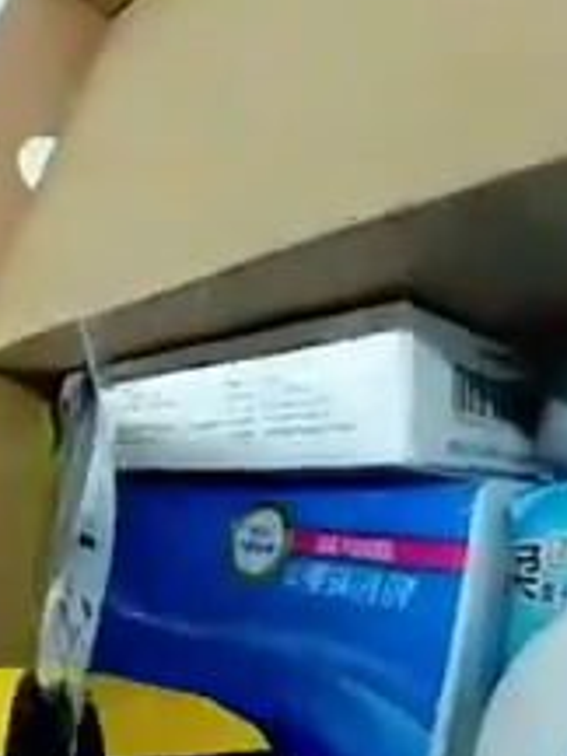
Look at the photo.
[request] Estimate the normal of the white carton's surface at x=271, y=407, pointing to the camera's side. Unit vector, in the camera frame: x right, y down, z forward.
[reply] [-0.69, -0.11, -0.71]
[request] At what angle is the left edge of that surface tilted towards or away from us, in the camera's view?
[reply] 45° away from us
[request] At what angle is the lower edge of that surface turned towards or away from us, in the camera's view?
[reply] 7° towards us
